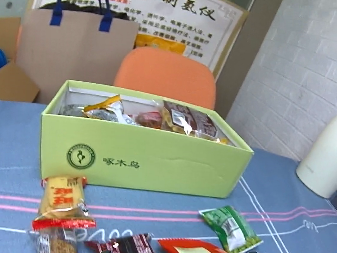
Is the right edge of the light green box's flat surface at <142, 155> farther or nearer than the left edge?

farther

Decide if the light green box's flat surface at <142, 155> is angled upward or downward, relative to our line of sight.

down

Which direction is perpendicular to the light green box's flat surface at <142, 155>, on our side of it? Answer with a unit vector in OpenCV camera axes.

[0.21, 0.42, -0.88]

